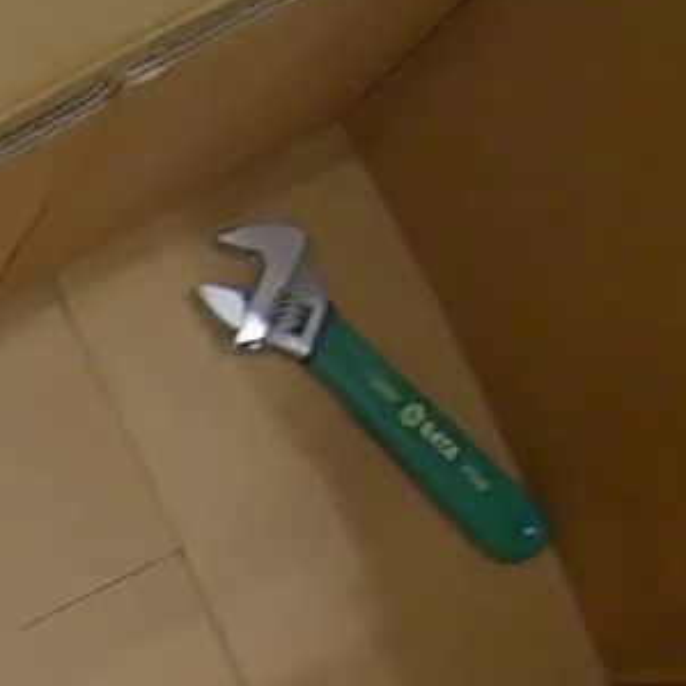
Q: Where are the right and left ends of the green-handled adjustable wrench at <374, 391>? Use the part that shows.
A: <535, 554> and <215, 240>
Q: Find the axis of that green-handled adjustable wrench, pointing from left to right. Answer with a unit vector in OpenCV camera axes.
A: x=0.68, y=0.73, z=0.08
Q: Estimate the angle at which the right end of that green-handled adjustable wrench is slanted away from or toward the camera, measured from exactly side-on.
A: 7 degrees away
